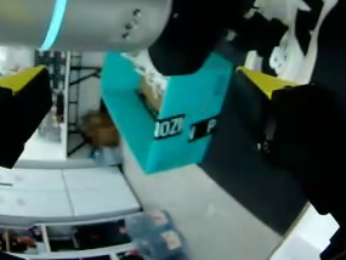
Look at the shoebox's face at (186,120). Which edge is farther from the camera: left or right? Right
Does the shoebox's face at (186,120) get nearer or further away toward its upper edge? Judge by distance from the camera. Nearer
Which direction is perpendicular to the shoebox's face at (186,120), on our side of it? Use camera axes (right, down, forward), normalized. (0.50, 0.58, -0.65)
